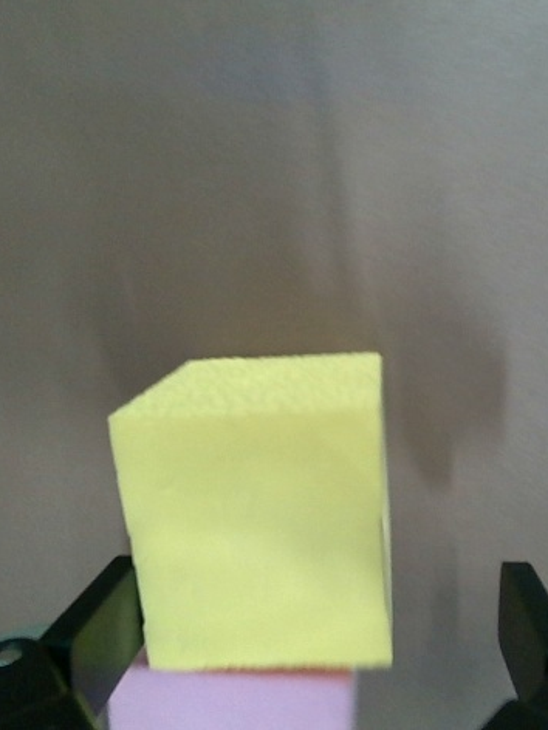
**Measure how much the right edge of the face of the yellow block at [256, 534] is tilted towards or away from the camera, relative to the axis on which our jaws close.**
2 deg towards.

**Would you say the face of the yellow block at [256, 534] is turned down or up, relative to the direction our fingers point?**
Down.

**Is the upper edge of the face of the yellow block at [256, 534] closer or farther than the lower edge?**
Closer.

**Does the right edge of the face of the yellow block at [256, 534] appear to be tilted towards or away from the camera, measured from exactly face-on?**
Towards.

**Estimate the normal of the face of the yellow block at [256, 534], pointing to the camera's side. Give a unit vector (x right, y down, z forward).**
[-0.18, 0.23, -0.96]

